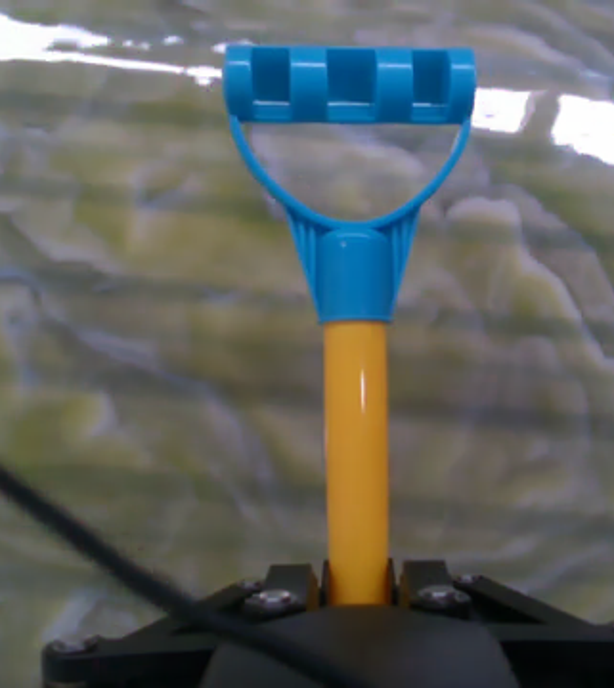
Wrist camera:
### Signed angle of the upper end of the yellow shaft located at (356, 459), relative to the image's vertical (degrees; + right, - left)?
0

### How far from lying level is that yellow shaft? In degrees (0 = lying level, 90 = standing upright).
8 deg

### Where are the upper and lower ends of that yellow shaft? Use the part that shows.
(355, 322) and (357, 604)

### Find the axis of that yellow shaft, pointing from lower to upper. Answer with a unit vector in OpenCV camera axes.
(0.00, -0.99, 0.10)

